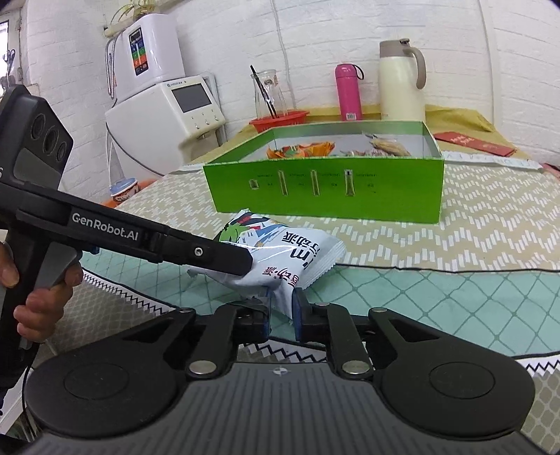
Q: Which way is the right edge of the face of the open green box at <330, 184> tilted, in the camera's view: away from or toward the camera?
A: Toward.
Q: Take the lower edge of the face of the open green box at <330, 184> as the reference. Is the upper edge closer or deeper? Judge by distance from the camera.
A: Closer.
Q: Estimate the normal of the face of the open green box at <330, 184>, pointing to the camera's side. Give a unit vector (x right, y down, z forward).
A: (-0.40, 0.54, -0.74)
